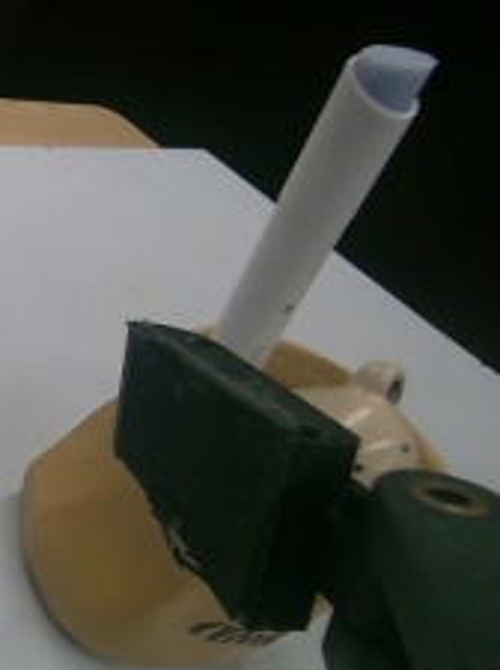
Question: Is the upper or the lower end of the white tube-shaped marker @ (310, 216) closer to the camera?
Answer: the upper end

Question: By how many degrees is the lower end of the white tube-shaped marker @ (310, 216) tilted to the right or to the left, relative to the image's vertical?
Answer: 30 deg to the left

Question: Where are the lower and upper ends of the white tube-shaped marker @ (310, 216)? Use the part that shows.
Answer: (231, 354) and (409, 49)

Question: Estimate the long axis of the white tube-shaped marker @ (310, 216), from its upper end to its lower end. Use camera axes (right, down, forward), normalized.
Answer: (-0.38, 0.74, 0.55)

